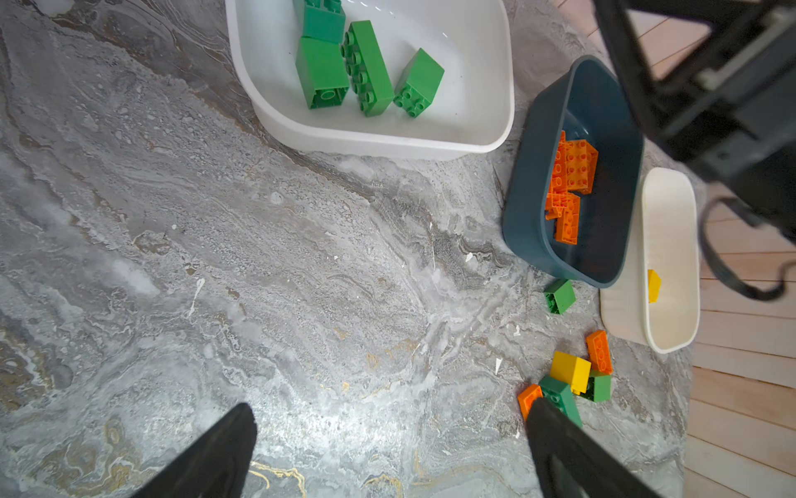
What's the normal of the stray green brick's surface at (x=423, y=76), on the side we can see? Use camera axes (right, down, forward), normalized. x=0.43, y=-0.05, z=-0.90
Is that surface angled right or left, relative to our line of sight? right
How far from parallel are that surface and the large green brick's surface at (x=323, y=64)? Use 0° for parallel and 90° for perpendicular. 4°
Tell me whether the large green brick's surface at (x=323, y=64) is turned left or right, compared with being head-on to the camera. right
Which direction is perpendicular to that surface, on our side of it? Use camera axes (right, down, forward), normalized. x=0.44, y=0.02, z=-0.90
